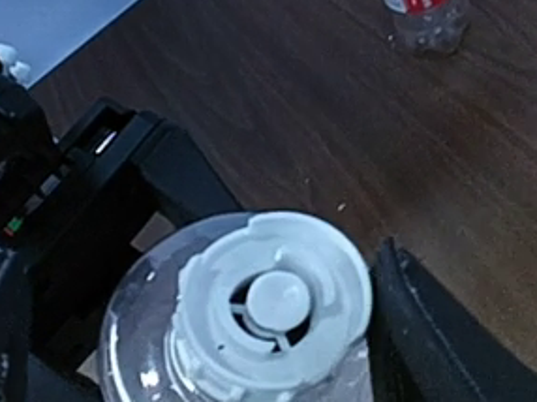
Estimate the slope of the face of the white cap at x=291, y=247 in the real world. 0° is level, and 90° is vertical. 34°
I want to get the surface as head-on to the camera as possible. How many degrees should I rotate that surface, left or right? turn it left by 8°
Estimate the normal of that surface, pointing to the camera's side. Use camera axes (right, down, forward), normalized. x=0.11, y=-0.14, z=-0.98
